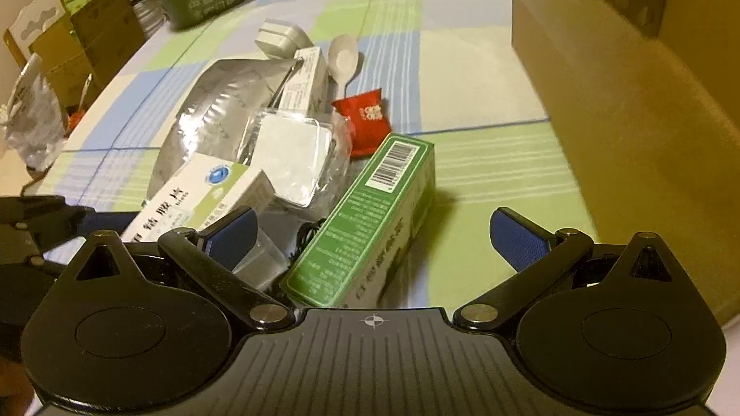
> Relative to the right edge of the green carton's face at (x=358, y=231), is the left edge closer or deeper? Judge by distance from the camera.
Deeper.
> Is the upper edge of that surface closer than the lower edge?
No.
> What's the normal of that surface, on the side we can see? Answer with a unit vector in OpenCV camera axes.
(-0.15, -0.59, -0.79)
